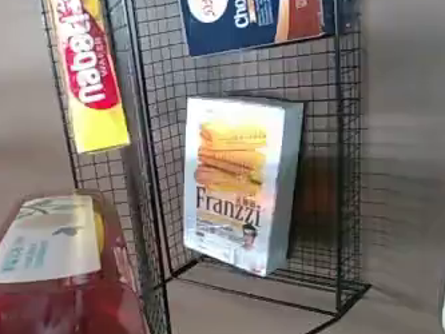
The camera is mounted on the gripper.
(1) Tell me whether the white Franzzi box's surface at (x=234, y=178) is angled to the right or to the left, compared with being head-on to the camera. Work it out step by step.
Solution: Normal (right, down, forward): (-0.54, 0.24, -0.81)
Result: Left.
